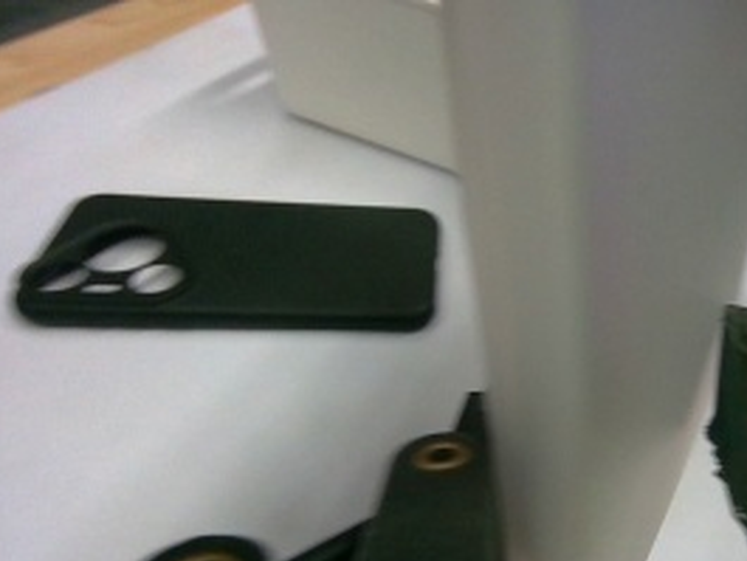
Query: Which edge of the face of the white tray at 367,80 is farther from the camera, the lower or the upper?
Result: Lower
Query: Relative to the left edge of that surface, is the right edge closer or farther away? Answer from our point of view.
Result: Closer
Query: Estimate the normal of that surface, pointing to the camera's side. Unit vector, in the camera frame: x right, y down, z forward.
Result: (-0.53, 0.66, -0.53)
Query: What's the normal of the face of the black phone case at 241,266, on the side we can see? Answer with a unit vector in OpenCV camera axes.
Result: (-0.08, -0.71, -0.70)
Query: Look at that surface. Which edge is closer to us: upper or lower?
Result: Lower
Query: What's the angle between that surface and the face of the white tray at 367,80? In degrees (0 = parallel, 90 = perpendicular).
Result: 87°
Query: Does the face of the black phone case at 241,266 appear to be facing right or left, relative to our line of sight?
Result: Left
